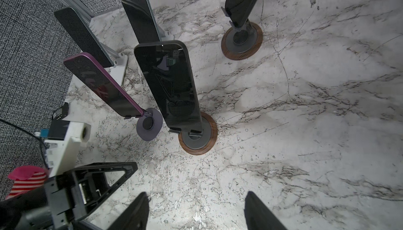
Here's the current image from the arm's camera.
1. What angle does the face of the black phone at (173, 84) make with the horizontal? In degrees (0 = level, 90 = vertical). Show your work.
Normal (right, down, forward): (-0.22, 0.71, -0.67)
Up: (-0.34, -0.29, -0.89)
Result: 63 degrees.
